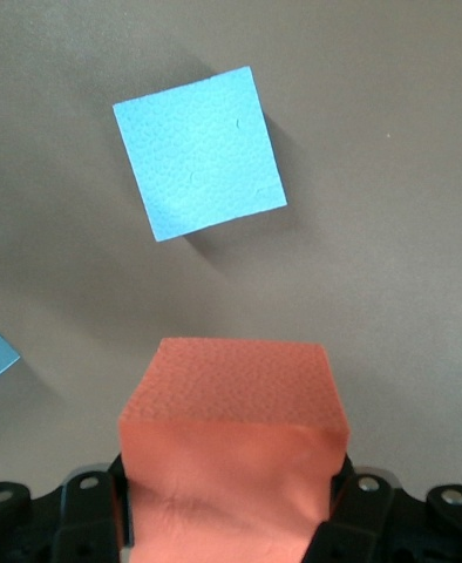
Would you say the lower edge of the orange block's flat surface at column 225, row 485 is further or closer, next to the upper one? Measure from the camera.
Further.
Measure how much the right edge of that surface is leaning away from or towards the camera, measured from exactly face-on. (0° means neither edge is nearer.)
Towards the camera by 4°.
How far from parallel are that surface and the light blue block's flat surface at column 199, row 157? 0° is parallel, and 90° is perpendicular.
3°.
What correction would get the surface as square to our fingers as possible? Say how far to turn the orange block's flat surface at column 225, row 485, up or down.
Turn it up by 10°.
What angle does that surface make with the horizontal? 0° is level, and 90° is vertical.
4°.
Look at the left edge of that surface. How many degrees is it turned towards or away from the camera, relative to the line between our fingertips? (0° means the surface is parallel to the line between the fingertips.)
Towards the camera by 1°.
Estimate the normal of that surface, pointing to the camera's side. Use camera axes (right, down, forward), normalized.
x=-0.06, y=0.25, z=-0.97
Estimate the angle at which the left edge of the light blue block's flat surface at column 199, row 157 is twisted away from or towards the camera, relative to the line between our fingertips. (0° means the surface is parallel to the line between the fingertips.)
Towards the camera by 2°.
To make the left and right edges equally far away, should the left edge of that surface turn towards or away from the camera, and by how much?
Turn it towards the camera by 6°.
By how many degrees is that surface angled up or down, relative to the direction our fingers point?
Down by 8°.
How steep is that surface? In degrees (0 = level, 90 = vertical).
1°.
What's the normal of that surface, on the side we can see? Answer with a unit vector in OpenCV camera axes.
x=-0.03, y=0.21, z=-0.98
